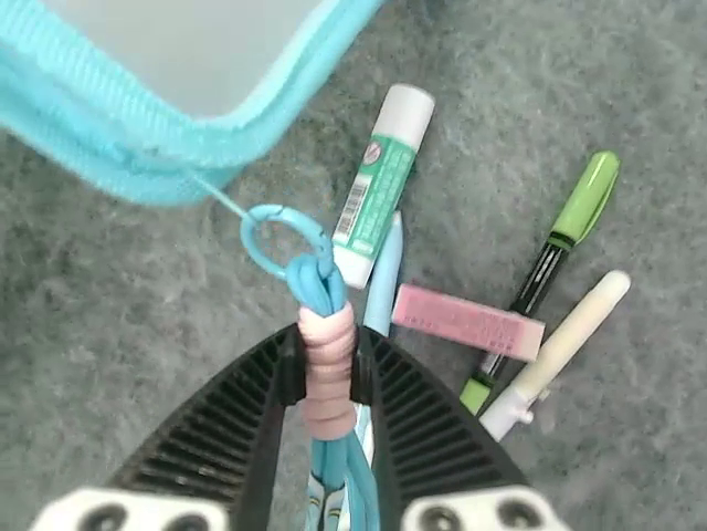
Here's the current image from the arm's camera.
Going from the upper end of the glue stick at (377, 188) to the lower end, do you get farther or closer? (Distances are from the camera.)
closer
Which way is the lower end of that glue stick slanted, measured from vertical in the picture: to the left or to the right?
left
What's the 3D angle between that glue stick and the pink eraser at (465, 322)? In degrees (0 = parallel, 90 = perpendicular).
87°
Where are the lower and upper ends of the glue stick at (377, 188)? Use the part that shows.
(341, 282) and (415, 87)
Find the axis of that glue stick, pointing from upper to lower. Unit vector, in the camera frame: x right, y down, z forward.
x=-0.35, y=0.93, z=-0.08
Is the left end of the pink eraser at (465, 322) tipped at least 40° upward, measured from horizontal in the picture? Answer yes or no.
no
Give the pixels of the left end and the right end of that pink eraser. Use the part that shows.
(395, 301) and (540, 346)
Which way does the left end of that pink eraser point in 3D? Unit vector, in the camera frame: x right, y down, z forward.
x=-0.95, y=-0.29, z=0.08
